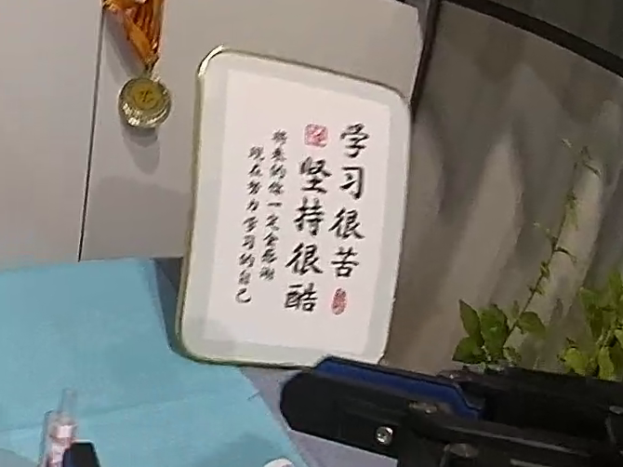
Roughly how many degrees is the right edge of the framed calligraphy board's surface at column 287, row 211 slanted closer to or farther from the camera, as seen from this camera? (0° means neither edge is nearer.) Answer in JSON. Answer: {"direction": "farther", "degrees": 23}
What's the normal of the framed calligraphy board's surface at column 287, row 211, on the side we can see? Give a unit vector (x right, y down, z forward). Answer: x=0.43, y=0.05, z=-0.90
